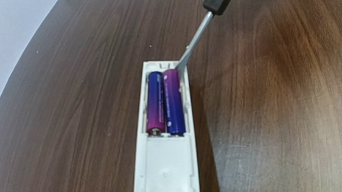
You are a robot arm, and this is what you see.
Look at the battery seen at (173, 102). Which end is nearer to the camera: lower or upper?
The lower end
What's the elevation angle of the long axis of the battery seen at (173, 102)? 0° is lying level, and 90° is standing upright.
2°
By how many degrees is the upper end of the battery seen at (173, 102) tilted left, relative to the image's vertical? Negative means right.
7
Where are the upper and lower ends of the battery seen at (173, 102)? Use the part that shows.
(169, 69) and (177, 135)
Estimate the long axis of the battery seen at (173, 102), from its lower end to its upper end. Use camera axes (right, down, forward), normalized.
(-0.09, -0.79, 0.61)
